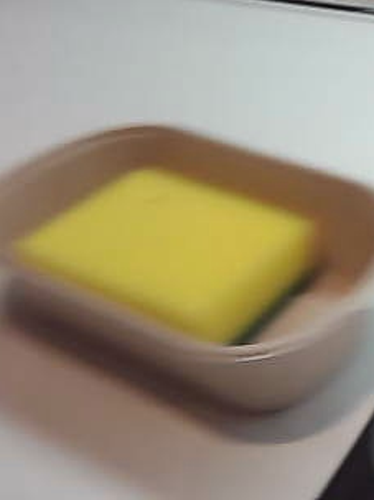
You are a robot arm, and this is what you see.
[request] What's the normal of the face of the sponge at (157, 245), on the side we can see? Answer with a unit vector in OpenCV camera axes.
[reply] x=-0.18, y=-0.78, z=-0.59
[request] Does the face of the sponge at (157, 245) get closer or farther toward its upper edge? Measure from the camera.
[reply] farther
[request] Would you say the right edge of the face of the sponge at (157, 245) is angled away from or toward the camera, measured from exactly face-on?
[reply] toward the camera
